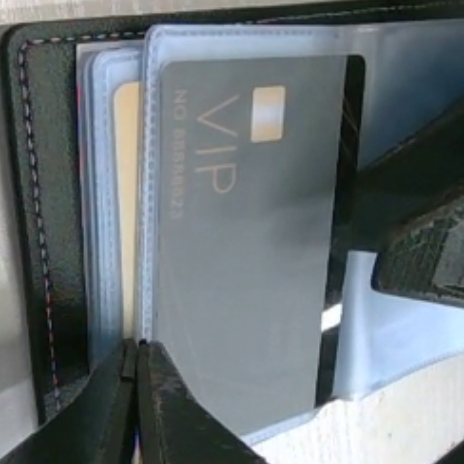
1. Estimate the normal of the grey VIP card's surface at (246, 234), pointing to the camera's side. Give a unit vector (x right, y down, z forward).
[0.66, 0.22, -0.72]
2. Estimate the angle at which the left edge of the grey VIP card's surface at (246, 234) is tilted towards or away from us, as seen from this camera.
Towards by 44°.
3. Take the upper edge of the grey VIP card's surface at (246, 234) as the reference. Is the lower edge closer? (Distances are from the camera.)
No.
